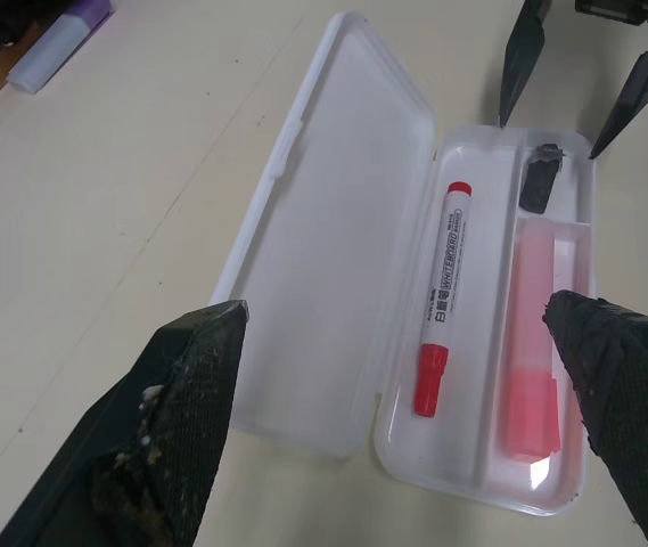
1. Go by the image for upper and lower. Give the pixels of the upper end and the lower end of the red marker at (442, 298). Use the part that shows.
(460, 181) and (423, 416)
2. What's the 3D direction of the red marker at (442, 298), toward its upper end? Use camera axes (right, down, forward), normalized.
[0.24, -0.89, 0.38]
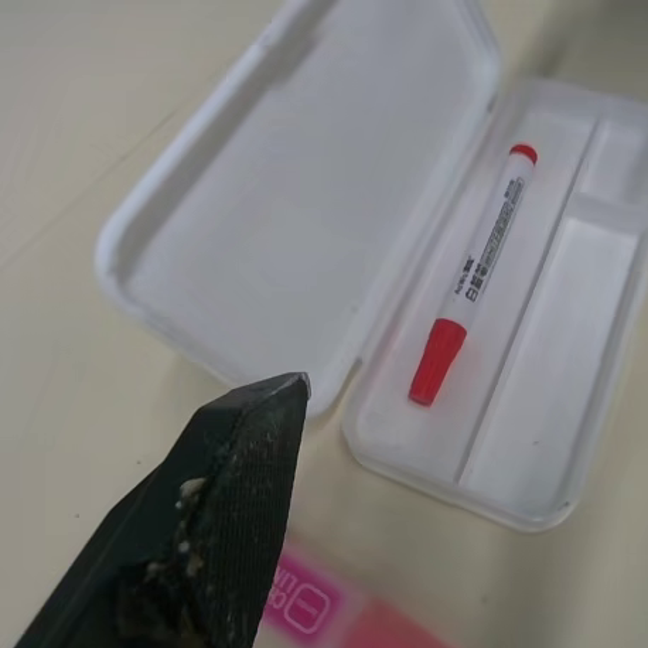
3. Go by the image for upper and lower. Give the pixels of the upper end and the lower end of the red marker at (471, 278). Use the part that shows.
(528, 146) and (417, 403)
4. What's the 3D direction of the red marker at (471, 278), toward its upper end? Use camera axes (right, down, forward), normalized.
[0.44, -0.83, 0.33]
